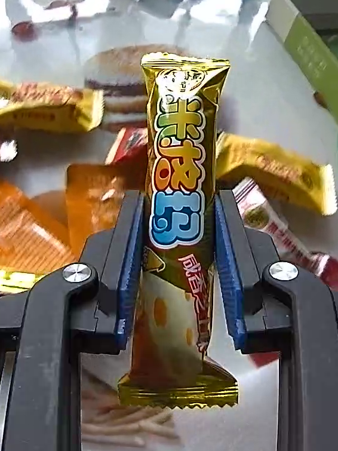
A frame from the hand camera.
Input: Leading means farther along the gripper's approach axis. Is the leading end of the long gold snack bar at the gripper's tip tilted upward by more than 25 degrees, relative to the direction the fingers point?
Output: Yep
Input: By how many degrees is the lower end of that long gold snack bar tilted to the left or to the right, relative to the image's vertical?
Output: 2 degrees left
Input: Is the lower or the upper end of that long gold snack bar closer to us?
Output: Lower
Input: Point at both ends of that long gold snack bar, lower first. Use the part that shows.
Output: (x=170, y=407) and (x=185, y=53)
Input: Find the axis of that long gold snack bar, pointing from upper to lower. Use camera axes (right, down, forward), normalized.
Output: [-0.05, 0.98, -0.20]
